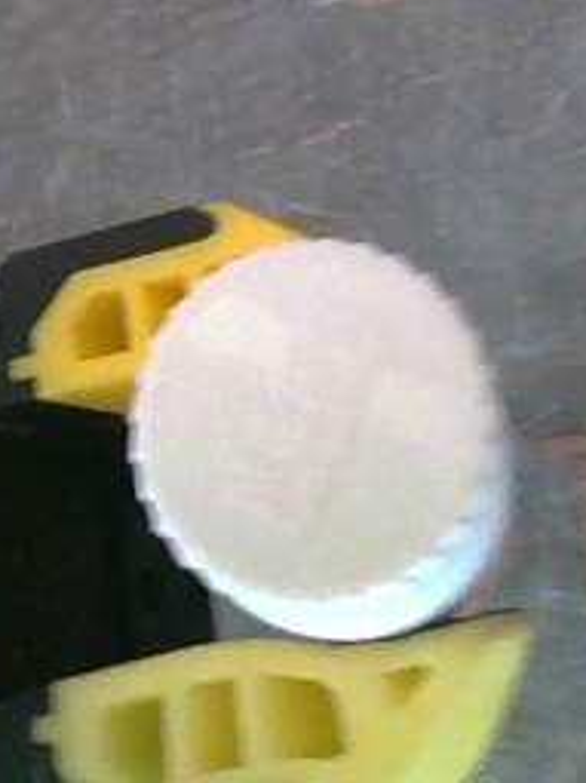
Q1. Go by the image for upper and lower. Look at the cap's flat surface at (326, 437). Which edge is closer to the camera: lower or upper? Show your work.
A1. Normal (right, down, forward): (-0.18, -0.23, -0.96)
Result: Lower

